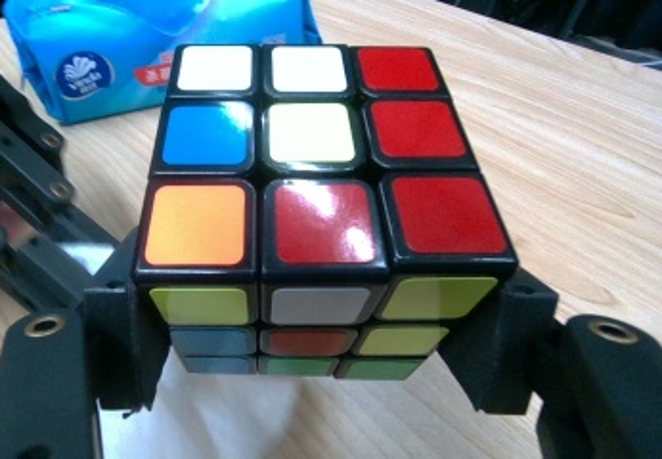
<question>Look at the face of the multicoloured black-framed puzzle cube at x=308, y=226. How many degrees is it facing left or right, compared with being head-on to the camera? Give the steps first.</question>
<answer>Normal (right, down, forward): [0.14, -0.54, -0.83]
Result: 7 degrees right</answer>
